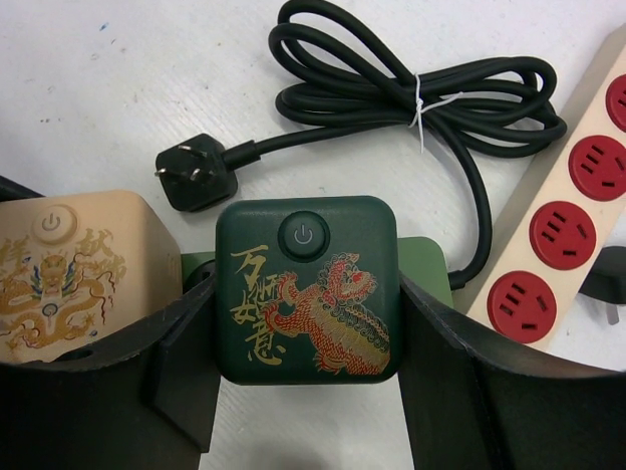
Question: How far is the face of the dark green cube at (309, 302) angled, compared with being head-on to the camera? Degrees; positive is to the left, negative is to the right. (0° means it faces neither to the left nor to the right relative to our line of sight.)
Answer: 2

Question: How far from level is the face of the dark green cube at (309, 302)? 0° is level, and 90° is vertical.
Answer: 8 deg

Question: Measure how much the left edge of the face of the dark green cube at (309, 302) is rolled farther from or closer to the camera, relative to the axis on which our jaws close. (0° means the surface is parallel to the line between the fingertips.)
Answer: Farther by 2 deg

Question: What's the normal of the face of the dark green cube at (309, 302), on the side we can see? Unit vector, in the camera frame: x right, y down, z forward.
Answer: [-0.03, -0.19, -0.98]

